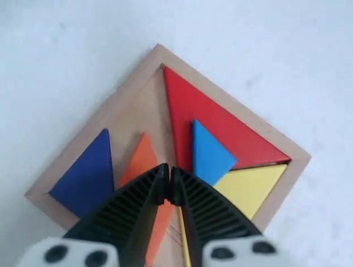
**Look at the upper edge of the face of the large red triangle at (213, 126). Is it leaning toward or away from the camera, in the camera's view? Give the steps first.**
Normal (right, down, forward): (0.08, -0.16, -0.98)
Result: Away from the camera.

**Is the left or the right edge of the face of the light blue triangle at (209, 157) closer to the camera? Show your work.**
Normal (right, down, forward): (0.15, -0.18, -0.97)
Result: The left edge.

